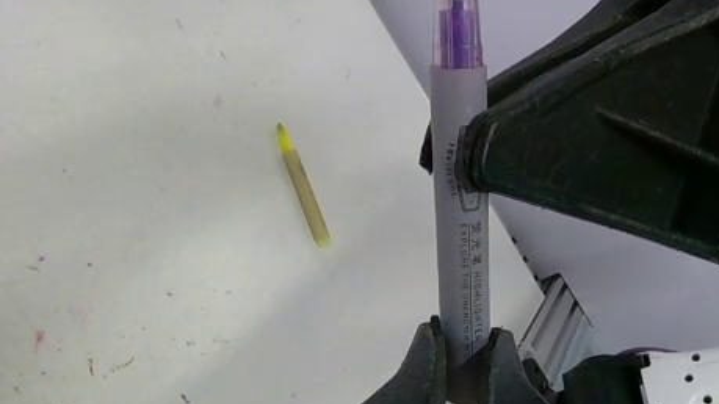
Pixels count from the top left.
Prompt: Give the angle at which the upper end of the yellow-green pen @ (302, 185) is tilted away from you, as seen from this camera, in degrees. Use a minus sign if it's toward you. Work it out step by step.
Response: Ends: upper (278, 123); lower (325, 245)
Axis, lower to upper (right, down, forward): [-0.34, -0.90, 0.26]
Result: 18

